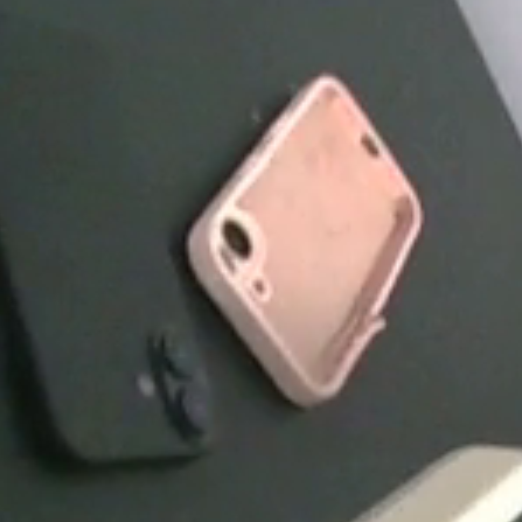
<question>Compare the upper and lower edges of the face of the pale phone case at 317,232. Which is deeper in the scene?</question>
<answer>the upper edge</answer>
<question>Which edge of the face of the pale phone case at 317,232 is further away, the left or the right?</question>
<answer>the right edge</answer>
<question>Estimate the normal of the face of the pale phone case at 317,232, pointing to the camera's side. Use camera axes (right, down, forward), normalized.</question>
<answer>x=0.74, y=-0.40, z=-0.55</answer>
